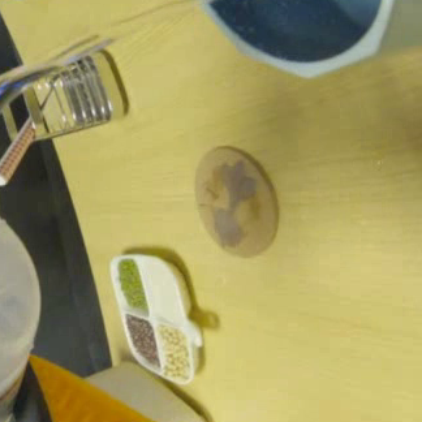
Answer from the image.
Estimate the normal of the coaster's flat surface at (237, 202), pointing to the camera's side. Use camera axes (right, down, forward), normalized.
x=-0.75, y=0.28, z=-0.60
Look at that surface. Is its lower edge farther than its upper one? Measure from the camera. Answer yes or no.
yes
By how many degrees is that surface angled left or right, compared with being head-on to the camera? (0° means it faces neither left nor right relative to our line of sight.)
left by 47°
